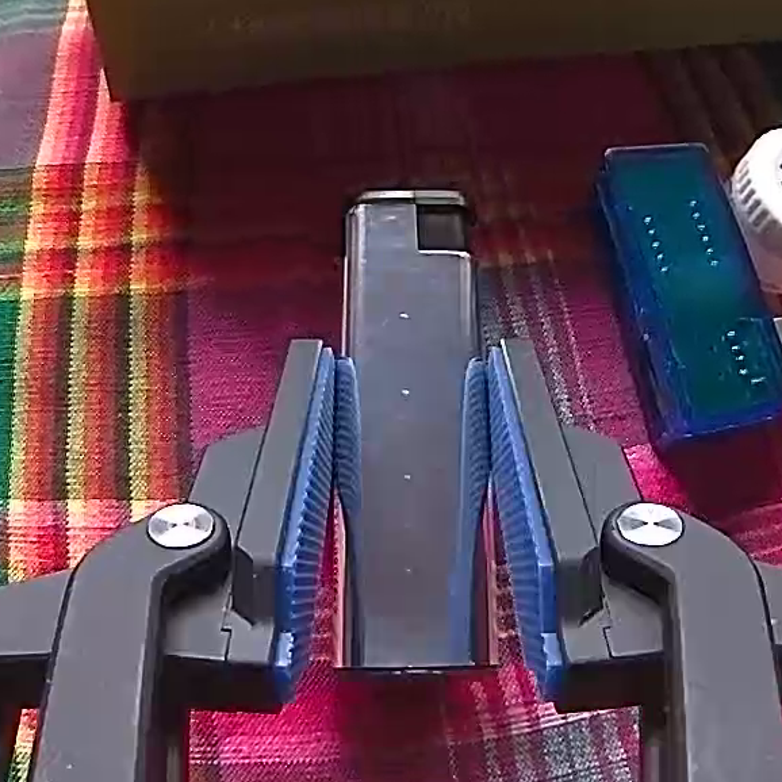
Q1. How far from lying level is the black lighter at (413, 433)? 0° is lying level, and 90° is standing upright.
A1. 1°

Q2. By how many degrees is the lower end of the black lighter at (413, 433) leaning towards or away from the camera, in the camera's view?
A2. 21° towards the camera

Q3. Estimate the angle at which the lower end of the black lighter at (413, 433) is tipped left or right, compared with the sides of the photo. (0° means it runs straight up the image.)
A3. 2° right

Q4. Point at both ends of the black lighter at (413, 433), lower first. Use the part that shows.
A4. (421, 674) and (405, 189)

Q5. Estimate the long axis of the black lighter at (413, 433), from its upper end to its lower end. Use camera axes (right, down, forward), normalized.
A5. [0.02, 0.93, -0.37]

